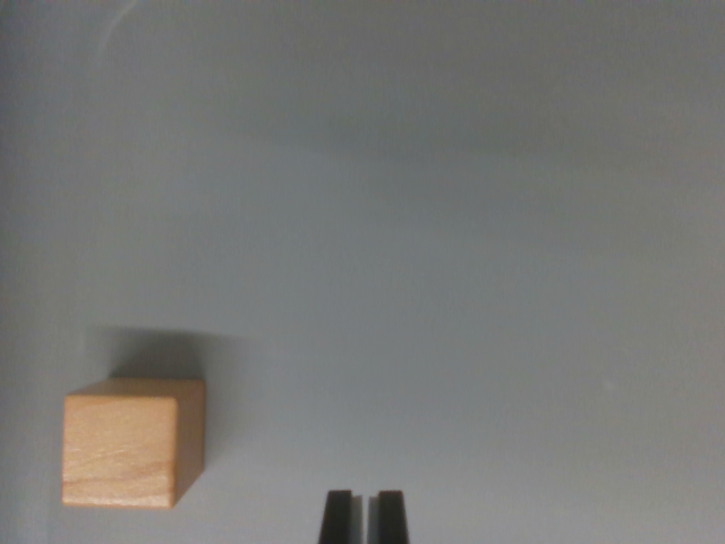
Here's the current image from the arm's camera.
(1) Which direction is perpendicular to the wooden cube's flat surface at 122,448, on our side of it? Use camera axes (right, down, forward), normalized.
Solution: x=-0.03, y=0.01, z=-1.00
